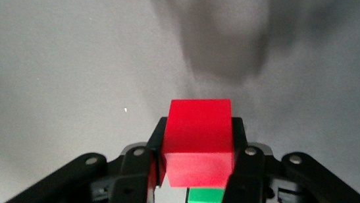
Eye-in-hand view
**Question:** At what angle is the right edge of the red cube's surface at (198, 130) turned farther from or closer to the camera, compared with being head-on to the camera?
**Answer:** closer by 4°

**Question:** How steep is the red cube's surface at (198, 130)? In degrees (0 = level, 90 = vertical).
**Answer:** 89°

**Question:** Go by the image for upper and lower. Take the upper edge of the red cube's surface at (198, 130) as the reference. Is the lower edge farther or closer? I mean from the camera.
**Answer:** closer

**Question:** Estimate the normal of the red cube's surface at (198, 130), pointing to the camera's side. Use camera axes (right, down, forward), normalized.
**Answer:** [-0.11, -0.64, -0.76]

